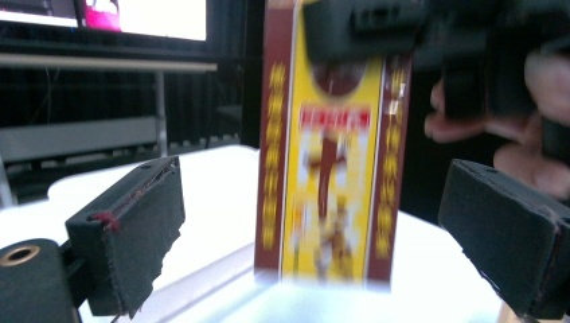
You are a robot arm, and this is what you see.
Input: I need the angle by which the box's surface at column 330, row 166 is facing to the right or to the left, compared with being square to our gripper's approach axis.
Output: 7° left
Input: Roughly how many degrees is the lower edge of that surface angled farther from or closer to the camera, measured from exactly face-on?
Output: 8° farther
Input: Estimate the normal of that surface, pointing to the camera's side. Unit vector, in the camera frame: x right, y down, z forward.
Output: [-0.12, 0.12, -0.98]
